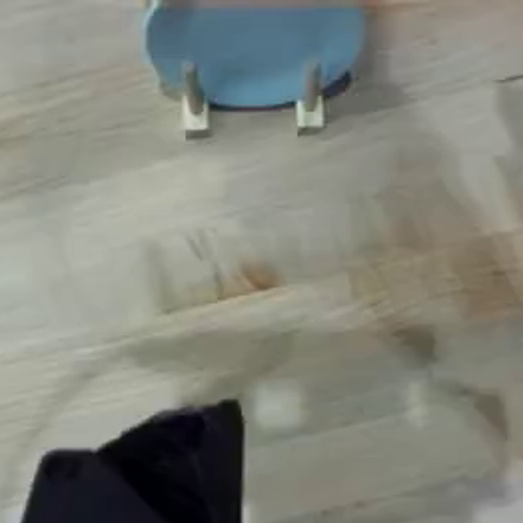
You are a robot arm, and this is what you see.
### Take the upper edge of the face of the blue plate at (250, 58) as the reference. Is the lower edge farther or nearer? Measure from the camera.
farther

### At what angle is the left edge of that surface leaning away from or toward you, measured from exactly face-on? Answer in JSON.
{"direction": "toward", "degrees": 3}

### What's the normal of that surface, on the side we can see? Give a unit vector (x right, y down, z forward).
(0.03, 0.94, -0.35)

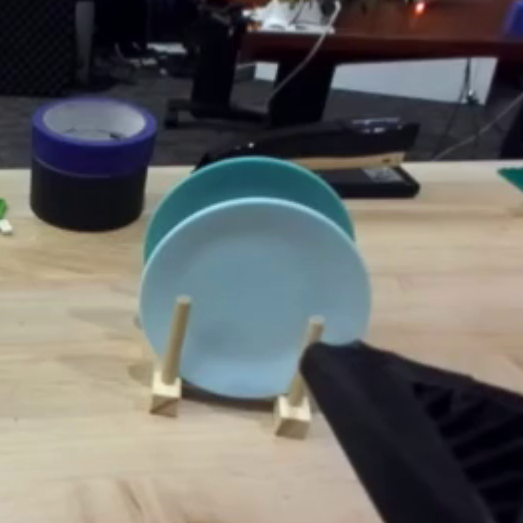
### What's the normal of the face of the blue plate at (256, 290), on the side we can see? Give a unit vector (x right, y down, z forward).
(0.14, 0.37, -0.92)

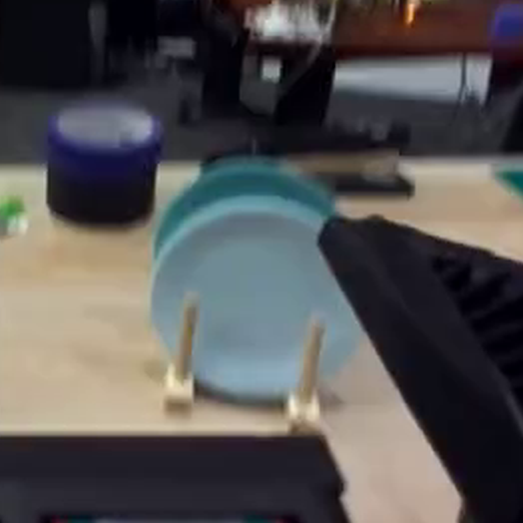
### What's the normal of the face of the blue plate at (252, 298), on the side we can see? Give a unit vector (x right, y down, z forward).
(0.14, 0.37, -0.92)

